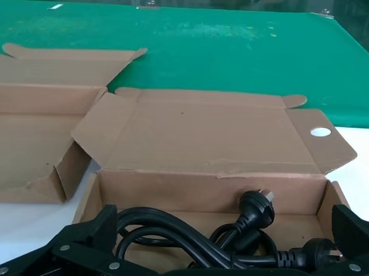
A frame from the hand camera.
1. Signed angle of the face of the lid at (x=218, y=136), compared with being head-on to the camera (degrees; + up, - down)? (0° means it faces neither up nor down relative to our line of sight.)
59
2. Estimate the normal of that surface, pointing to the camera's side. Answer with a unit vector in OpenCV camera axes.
(0.00, -0.86, -0.52)
